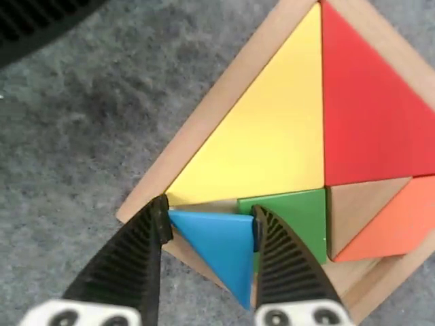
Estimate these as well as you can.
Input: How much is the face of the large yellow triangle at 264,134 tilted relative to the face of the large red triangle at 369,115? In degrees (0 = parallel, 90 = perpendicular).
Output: 1°
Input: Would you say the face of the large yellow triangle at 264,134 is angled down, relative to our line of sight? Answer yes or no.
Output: yes
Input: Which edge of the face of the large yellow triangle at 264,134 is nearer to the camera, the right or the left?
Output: the left edge
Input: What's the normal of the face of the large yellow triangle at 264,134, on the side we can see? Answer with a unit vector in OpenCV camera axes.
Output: (0.07, 0.27, -0.96)
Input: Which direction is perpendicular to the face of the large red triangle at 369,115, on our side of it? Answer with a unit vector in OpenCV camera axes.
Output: (0.07, 0.25, -0.97)
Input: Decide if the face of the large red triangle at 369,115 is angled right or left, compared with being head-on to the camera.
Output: right
